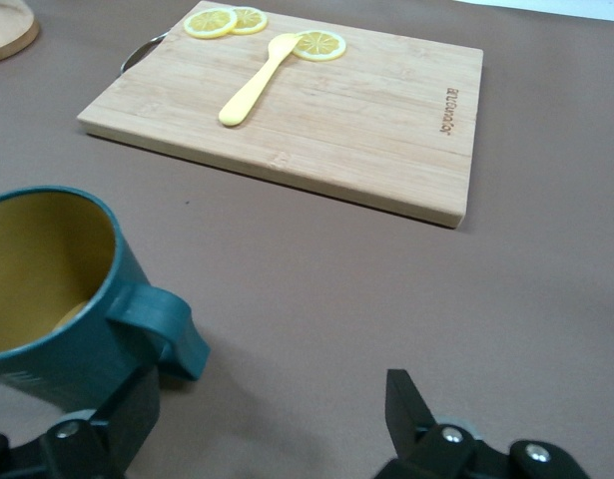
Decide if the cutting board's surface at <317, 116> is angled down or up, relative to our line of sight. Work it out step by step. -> Normal (right, down, forward): x=0.03, y=-0.58, z=-0.82
Result: up
